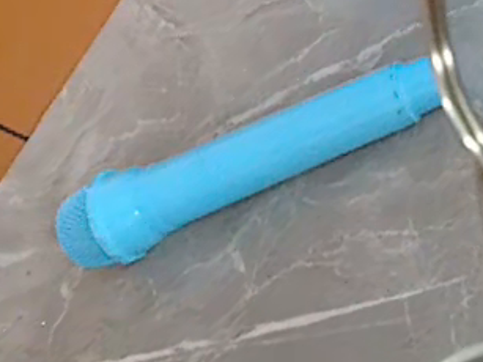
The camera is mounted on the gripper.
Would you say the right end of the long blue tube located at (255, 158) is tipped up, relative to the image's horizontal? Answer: yes
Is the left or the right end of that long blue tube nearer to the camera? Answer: the right end
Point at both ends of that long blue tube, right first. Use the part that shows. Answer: (435, 77) and (61, 245)
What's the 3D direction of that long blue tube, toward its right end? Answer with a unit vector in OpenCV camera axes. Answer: [0.83, -0.34, -0.43]
